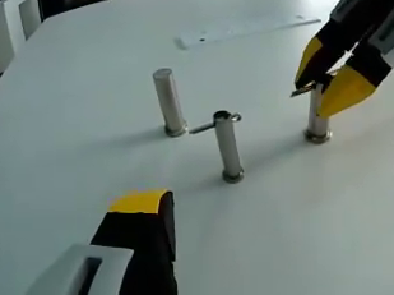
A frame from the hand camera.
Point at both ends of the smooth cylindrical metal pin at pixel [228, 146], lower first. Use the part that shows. [235, 182] and [221, 111]
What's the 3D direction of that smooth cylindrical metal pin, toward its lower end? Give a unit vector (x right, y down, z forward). [0.19, 0.72, 0.67]
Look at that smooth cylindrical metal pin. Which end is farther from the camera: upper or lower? lower
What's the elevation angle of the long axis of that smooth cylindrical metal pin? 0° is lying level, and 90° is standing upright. 89 deg
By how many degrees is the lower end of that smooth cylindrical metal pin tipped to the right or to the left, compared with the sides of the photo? 11 deg right
